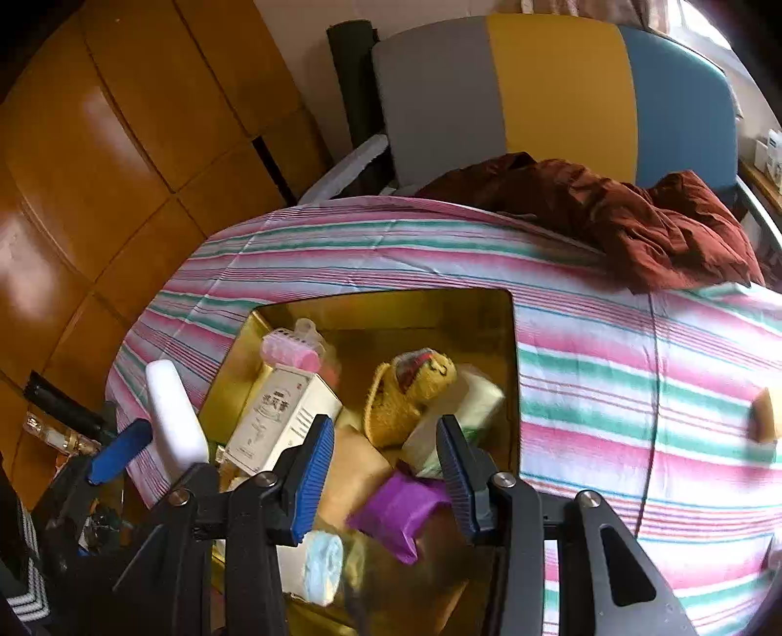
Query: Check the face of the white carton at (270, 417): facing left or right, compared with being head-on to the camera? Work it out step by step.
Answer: Normal (right, down, forward): (-0.29, -0.67, -0.68)
Result: Left
